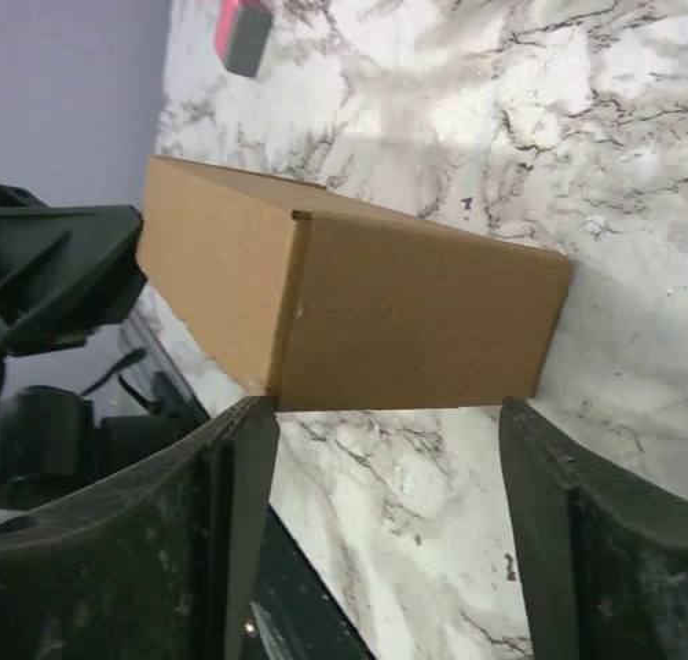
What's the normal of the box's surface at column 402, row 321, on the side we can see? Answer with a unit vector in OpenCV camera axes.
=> x=0.45, y=0.33, z=-0.83
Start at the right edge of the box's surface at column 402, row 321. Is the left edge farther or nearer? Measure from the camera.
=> nearer
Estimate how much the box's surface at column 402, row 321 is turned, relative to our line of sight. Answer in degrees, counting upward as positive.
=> -22
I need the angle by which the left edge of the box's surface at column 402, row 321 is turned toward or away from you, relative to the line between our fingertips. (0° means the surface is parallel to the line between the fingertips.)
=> 32° toward me
